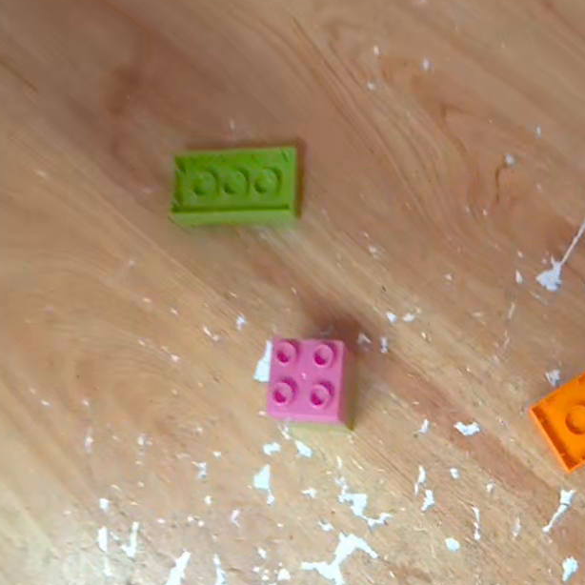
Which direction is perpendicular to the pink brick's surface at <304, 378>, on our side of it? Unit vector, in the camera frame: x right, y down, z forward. [-0.30, -0.25, -0.92]
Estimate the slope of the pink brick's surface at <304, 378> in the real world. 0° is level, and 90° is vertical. 5 degrees
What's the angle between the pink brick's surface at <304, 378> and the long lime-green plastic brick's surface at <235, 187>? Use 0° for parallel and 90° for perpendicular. 5 degrees
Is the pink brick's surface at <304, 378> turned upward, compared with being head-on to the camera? Yes
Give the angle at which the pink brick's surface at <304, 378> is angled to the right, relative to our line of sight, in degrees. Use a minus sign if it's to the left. -17
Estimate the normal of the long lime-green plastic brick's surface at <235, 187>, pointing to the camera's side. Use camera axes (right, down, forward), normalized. [-0.25, -0.33, -0.91]
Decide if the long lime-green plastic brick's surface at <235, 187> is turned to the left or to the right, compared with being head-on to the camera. Left
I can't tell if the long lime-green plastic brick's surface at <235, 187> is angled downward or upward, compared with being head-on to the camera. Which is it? Up
